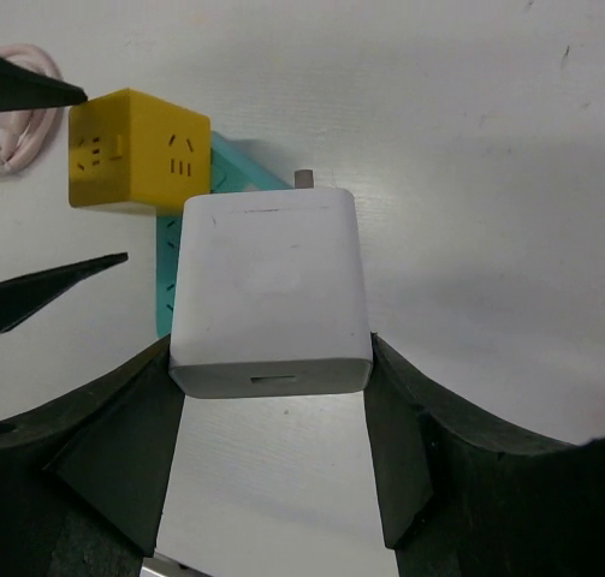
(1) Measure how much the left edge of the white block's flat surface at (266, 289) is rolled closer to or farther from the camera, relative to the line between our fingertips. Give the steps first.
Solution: Normal (right, down, forward): [-0.04, -0.42, -0.91]
Line between the fingertips: [1.00, 0.00, 0.01]
Result: 3° farther
